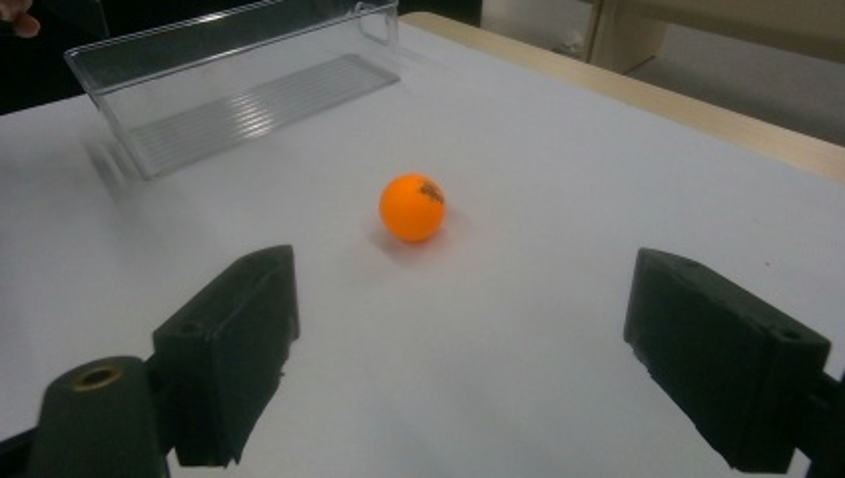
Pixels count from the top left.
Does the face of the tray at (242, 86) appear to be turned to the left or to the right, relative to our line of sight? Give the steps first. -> Normal (right, down, forward): [0.64, 0.61, -0.46]
Result: right
